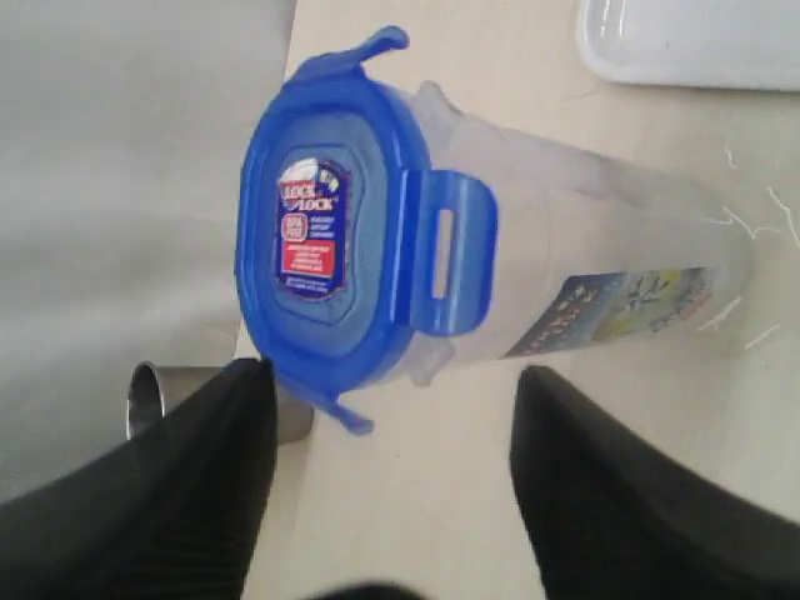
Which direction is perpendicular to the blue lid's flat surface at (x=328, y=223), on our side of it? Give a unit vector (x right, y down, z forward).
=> x=-0.78, y=0.05, z=-0.62
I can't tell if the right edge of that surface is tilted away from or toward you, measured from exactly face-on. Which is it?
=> toward
